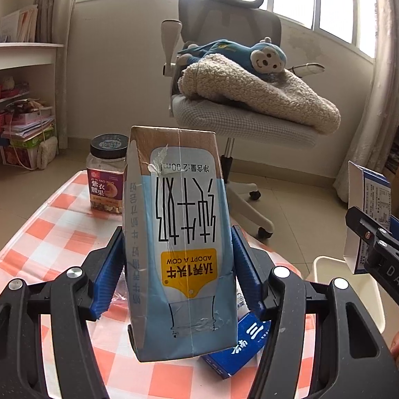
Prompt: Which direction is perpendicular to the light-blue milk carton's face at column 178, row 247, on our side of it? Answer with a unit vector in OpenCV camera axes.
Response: (0.33, -0.25, -0.91)

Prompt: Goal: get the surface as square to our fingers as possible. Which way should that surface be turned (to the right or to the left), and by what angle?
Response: Turn it 16° left.

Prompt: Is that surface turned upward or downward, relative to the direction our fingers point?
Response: Up.

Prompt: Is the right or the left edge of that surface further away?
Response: Right.

